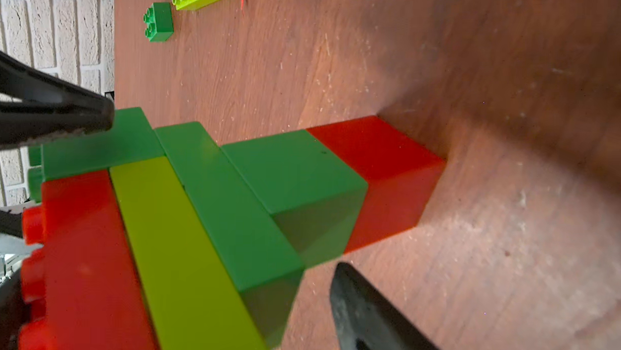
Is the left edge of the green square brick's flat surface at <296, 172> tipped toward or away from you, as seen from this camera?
toward me

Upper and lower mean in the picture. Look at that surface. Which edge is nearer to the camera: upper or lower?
the lower edge

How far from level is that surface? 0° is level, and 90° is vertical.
89 degrees

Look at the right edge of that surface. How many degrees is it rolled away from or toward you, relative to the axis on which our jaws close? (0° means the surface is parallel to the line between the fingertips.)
away from me by 3 degrees

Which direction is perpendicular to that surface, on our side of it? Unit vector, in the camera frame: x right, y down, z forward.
[0.23, -0.80, -0.56]

